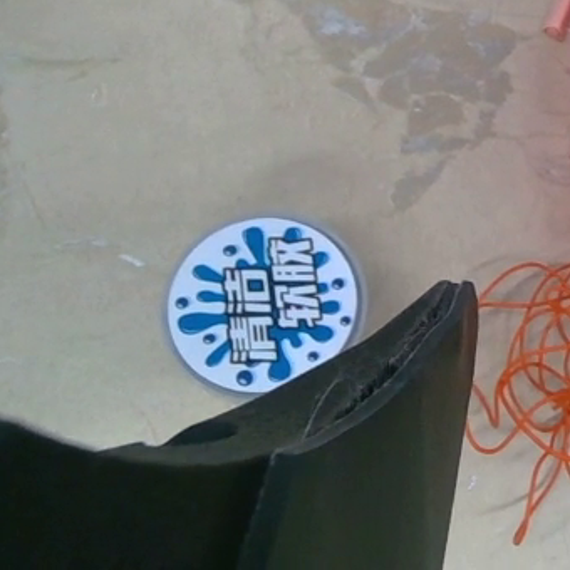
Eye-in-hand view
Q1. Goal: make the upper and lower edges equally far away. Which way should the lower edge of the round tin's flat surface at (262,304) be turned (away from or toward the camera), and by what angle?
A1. Turn it 8° away from the camera

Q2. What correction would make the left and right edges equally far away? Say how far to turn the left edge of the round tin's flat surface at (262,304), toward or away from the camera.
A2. Turn it 3° toward the camera

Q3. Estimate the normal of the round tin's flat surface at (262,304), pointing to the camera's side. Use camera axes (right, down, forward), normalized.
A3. [-0.02, -0.16, -0.99]

